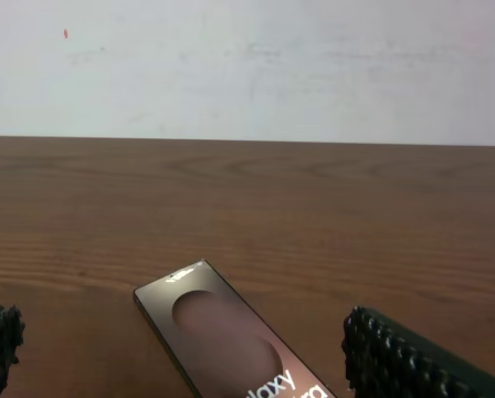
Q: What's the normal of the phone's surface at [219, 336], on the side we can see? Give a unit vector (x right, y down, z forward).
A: x=0.08, y=-0.83, z=-0.55
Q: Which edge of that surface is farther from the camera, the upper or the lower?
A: The upper edge.
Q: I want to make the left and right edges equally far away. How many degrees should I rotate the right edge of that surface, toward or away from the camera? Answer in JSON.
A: {"turn": "toward", "degrees": 3}
